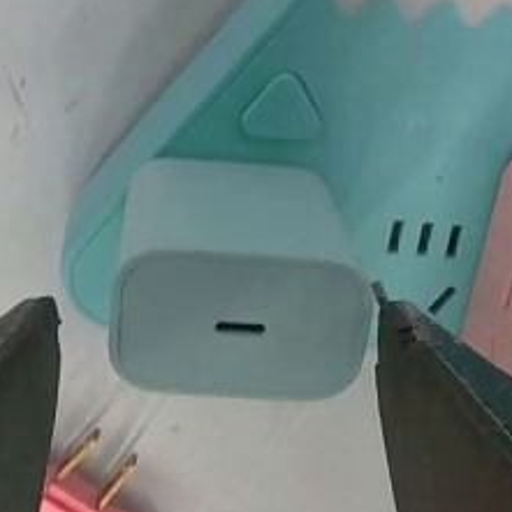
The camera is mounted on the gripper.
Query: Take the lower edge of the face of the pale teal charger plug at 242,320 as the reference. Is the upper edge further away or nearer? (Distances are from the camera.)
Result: nearer
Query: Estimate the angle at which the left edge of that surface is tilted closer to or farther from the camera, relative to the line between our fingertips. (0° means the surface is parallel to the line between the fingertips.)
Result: closer to the camera by 1 degree
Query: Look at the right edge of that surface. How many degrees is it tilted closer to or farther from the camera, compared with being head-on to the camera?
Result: farther from the camera by 2 degrees
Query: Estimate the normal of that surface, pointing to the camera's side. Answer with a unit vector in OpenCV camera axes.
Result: x=0.05, y=0.37, z=-0.93
